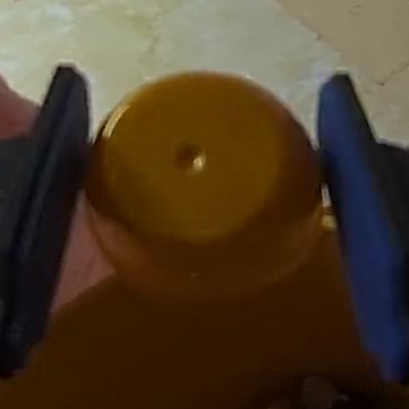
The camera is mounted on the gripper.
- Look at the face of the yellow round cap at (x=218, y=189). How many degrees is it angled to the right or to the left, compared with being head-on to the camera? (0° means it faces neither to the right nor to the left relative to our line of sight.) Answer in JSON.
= {"direction": "left", "degrees": 4}
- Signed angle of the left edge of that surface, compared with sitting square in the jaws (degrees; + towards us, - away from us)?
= -6
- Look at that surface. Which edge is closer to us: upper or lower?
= The lower edge.
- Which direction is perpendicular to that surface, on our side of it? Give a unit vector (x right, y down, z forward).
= x=-0.09, y=-0.19, z=-0.98
